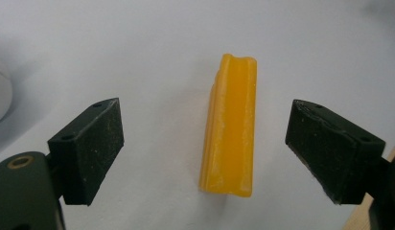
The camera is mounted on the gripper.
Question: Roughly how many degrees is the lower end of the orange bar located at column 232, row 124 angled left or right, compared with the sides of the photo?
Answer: Left by 5°

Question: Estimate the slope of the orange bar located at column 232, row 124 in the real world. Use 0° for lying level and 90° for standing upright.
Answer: 1°

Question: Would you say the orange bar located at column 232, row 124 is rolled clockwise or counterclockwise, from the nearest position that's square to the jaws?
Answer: Clockwise

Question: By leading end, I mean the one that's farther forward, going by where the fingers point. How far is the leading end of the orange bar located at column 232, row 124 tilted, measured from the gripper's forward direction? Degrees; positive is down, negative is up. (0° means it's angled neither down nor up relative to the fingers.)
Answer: -53

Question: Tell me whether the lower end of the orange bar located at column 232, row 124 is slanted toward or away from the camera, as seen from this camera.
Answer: Toward the camera

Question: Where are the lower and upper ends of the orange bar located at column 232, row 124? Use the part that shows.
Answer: column 226, row 194 and column 238, row 54

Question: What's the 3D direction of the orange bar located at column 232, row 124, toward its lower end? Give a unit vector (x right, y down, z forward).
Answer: (-0.13, 0.93, -0.34)

